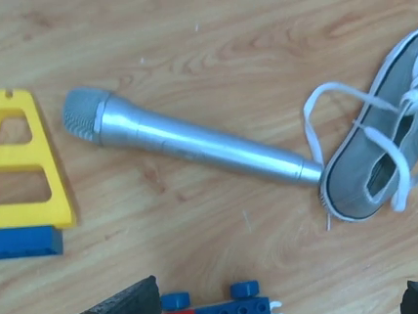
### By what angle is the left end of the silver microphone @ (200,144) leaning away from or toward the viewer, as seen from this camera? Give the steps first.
Ends: left (64,107); right (320,177)
Axis, right to left (right, down, forward): (-0.97, -0.25, -0.06)
Result: 2 degrees toward

